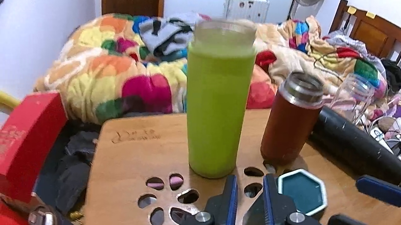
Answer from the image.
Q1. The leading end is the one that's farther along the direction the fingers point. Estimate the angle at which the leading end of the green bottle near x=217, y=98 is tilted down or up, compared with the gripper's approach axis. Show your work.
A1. Ends: lower x=211, y=178; upper x=227, y=20
Axis, upper to lower (right, down, forward): x=-0.02, y=0.80, z=0.59
Fingers: x=0.25, y=-0.17, z=0.95
Result: 64 degrees down

